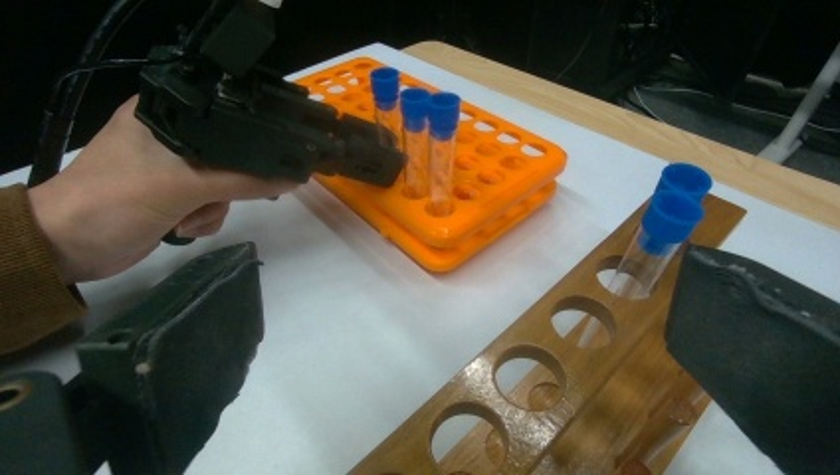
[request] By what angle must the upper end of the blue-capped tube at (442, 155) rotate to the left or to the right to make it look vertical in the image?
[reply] turn it to the left by 2°
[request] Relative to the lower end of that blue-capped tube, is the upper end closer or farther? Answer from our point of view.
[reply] closer
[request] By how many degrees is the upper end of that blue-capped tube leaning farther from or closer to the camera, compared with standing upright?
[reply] closer to the camera by 4°
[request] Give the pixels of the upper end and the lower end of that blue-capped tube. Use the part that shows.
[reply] (443, 93) and (440, 214)
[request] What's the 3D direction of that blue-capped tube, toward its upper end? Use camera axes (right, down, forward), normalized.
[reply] (-0.02, -0.65, -0.76)
